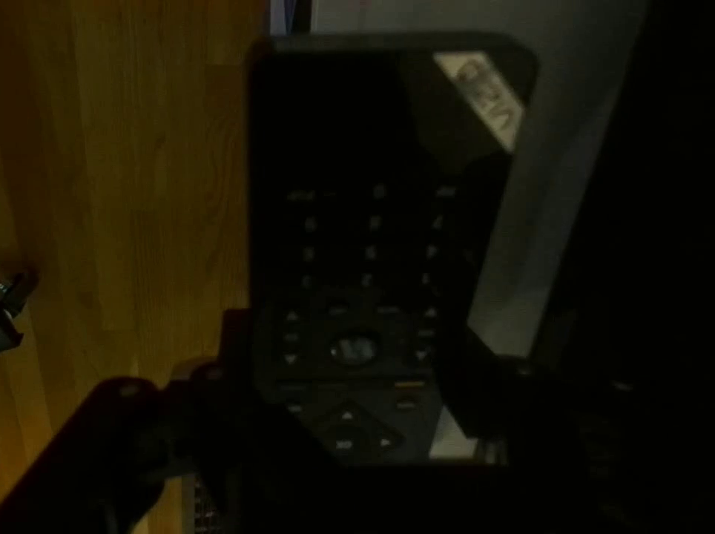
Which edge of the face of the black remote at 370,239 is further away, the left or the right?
Right.
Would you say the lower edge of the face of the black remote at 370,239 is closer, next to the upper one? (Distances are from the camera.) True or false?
False.
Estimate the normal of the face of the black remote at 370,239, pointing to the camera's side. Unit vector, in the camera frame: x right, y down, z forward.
x=0.21, y=0.49, z=-0.84
